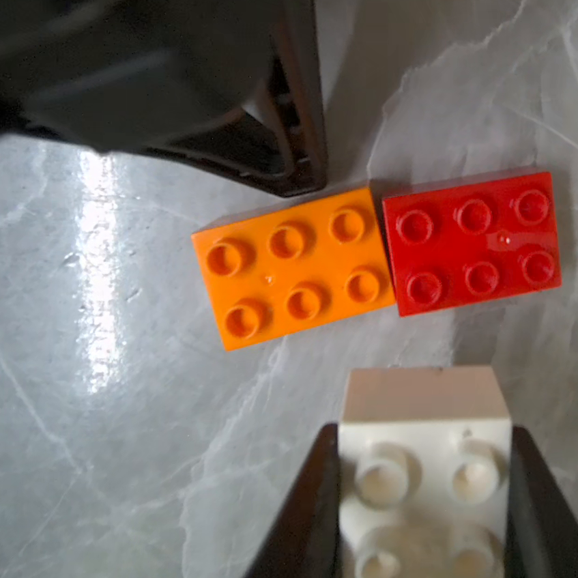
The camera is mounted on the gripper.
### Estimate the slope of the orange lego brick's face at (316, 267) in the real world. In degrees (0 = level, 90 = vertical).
1 degree

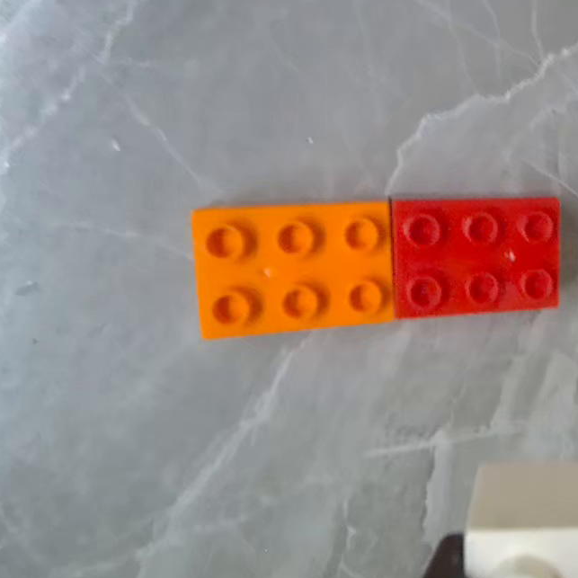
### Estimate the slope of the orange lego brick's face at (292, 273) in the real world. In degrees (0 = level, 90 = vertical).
3 degrees

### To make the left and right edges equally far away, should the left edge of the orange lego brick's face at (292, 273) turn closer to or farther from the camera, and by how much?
turn it 7 degrees closer to the camera

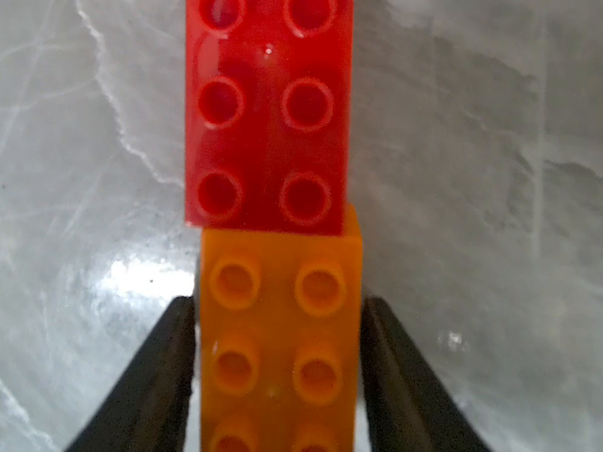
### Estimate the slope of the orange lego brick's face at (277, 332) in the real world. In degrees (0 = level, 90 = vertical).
5 degrees

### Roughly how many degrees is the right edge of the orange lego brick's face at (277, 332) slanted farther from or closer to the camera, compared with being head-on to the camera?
0 degrees

